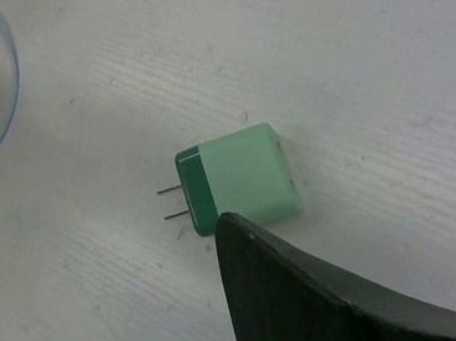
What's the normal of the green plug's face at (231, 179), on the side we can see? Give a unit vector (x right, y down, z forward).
(-0.25, -0.08, -0.97)
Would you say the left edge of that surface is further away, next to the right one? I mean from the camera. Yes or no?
yes
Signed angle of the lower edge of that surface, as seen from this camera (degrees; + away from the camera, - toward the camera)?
-3
